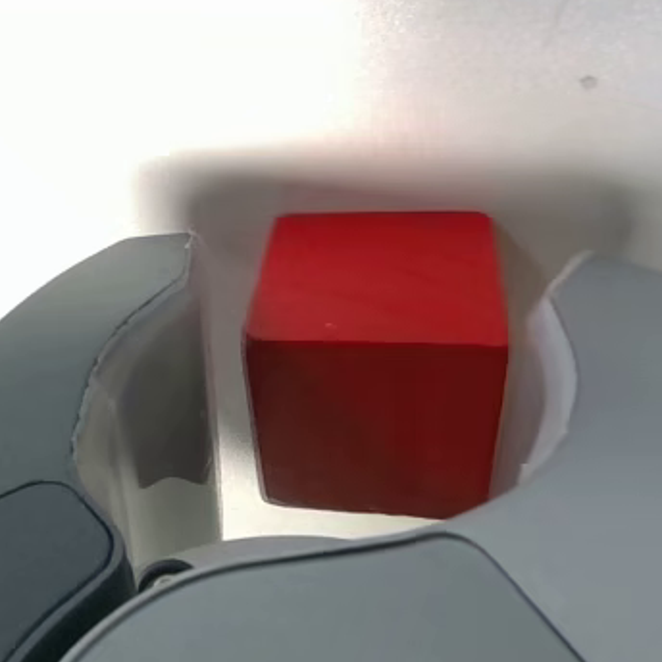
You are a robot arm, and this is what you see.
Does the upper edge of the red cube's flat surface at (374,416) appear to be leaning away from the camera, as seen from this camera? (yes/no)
No.

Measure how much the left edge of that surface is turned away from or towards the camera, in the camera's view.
5° away.

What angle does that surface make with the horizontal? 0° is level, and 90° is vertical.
5°.

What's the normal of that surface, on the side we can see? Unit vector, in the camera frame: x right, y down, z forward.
(-0.10, 0.53, -0.84)

